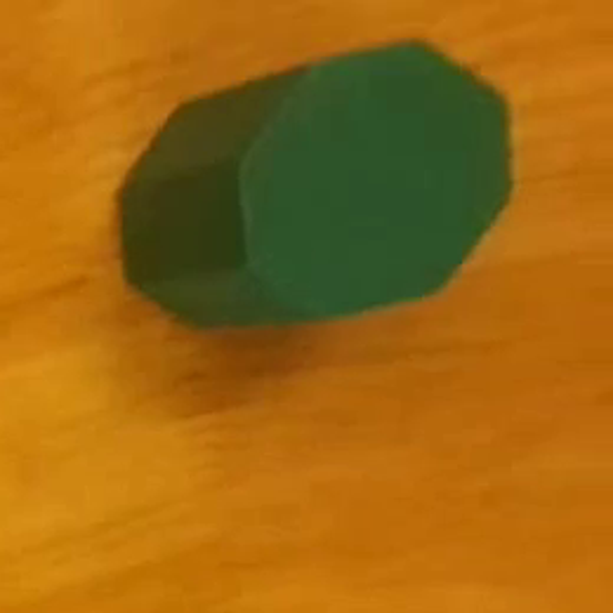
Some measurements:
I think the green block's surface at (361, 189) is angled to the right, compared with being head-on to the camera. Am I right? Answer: Yes
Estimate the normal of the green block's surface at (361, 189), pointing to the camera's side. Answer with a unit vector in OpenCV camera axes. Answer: x=0.47, y=0.02, z=-0.88
